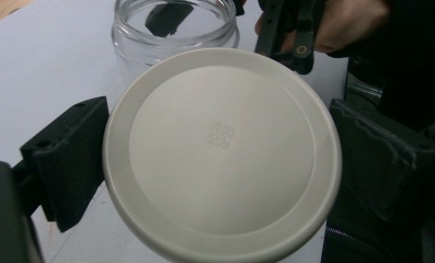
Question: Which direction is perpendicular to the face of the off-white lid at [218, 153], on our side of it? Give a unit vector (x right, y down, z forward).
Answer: [0.03, -0.38, -0.92]

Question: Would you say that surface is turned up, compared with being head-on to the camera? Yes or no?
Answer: Yes.

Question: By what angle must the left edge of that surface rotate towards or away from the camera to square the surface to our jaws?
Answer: Turn it 1 degree towards the camera.

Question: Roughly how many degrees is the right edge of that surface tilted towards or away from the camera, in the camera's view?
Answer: 2 degrees away.

